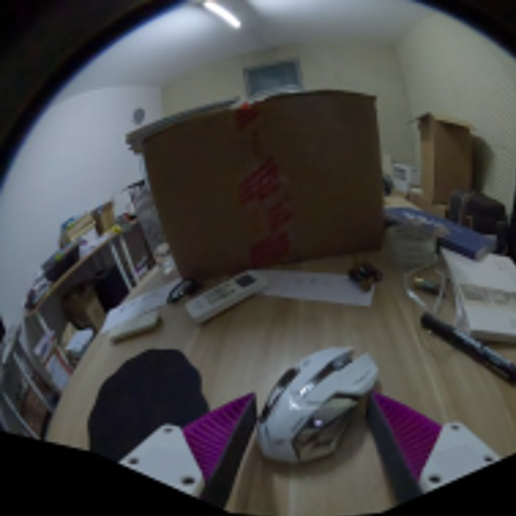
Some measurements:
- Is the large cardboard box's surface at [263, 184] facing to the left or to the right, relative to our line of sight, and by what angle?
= To the left by 3 degrees
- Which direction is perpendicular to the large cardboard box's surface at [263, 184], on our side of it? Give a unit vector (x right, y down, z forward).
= x=-0.06, y=0.42, z=-0.91
